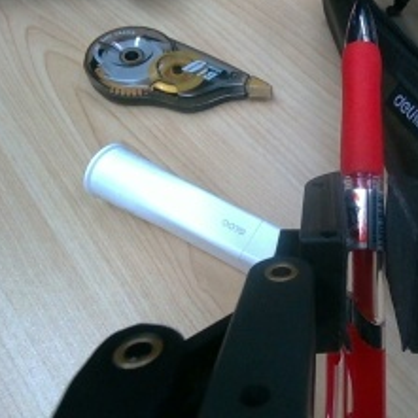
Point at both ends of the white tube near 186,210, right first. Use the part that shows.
272,255 and 91,160
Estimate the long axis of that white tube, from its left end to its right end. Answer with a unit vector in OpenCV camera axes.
[0.82, 0.44, -0.36]
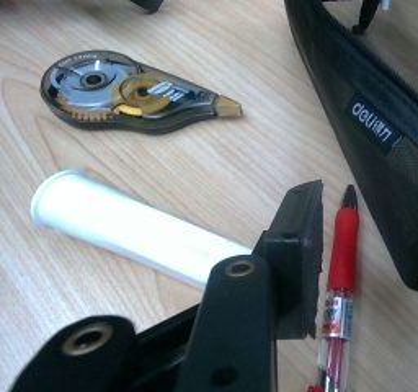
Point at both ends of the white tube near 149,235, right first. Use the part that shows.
240,271 and 35,191
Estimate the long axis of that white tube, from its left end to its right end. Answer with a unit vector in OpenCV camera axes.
[0.85, 0.34, -0.41]
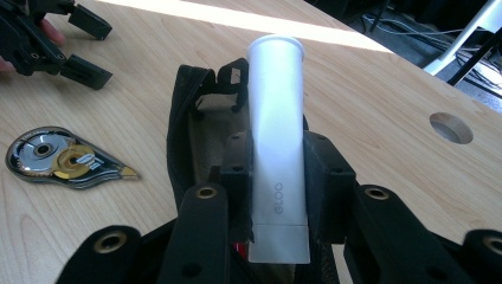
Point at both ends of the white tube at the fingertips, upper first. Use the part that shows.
274,35 and 278,262
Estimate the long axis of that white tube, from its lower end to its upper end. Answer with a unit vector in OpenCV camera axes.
[0.02, -0.95, 0.31]
